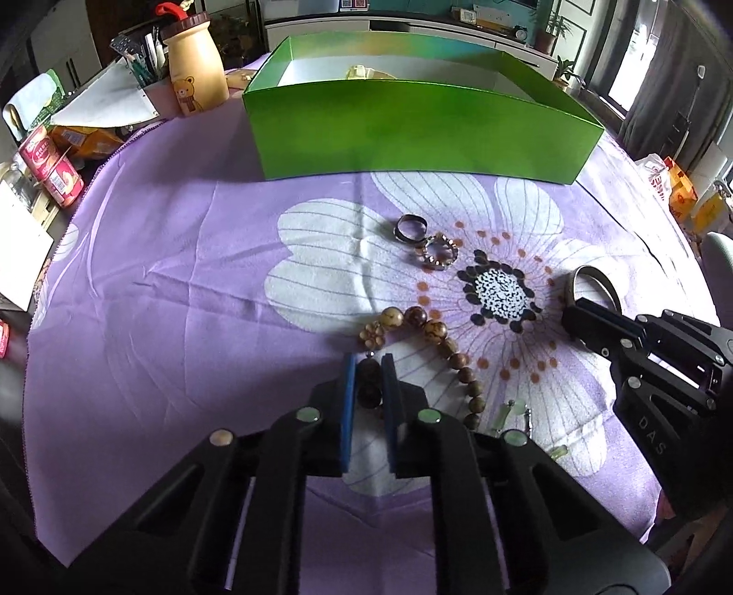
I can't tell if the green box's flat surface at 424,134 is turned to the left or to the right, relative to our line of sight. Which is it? right
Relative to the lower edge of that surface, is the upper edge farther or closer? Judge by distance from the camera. closer
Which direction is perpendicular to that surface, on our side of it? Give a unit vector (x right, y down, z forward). x=0.09, y=0.91, z=-0.41
